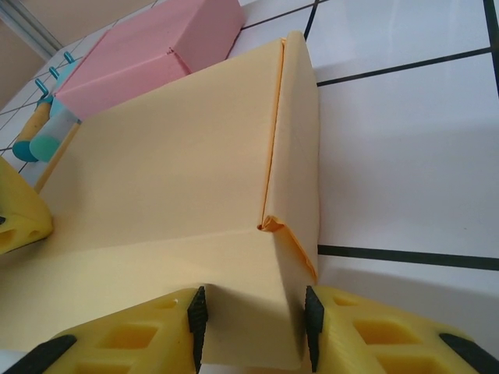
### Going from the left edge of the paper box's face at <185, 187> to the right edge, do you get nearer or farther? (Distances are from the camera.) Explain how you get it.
Normal (right, down, forward): [-0.44, -0.51, -0.74]
Result: Nearer

